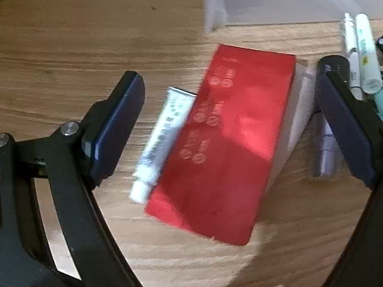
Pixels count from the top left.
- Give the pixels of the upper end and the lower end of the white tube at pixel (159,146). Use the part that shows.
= (184,89) and (134,201)
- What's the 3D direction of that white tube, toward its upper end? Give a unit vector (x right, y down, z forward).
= [0.32, -0.87, 0.37]
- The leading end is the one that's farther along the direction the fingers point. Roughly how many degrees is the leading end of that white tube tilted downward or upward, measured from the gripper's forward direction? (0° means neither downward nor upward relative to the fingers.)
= up by 20 degrees
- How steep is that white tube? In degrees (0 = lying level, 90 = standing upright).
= 4 degrees
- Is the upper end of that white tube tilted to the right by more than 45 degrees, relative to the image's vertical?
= no
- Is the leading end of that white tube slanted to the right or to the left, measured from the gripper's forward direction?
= right
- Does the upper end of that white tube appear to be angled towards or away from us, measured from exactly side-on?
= away
